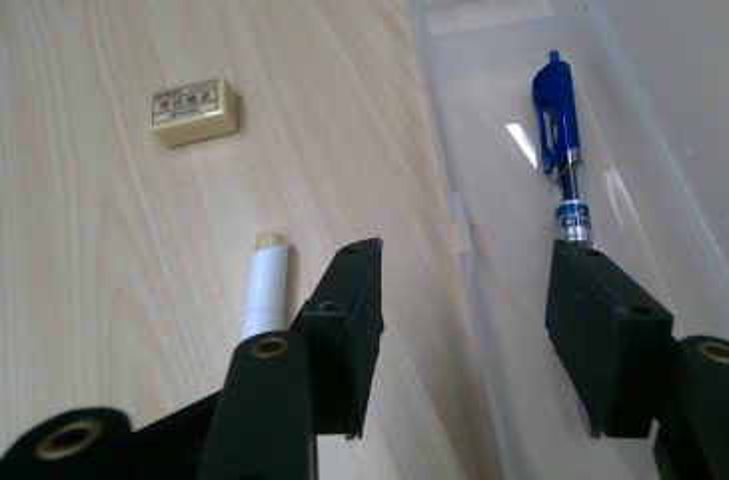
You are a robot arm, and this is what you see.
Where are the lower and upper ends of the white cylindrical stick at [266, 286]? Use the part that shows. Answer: [259, 339] and [273, 233]
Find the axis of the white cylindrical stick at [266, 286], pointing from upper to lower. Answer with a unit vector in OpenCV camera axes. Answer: (-0.03, 0.91, -0.42)
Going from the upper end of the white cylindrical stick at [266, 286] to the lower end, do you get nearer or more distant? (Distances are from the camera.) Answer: Nearer.
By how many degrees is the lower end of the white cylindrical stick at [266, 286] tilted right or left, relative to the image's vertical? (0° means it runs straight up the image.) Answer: 7° left.
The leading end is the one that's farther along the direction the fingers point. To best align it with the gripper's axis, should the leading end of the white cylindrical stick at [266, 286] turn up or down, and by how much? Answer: Turn it 47° down.
